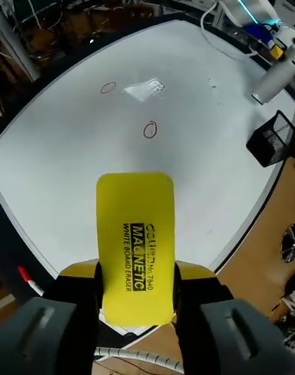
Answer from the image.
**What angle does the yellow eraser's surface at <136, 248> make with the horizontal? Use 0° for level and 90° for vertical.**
1°.

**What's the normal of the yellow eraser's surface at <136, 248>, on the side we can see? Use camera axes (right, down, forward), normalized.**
[0.06, -0.15, -0.99]

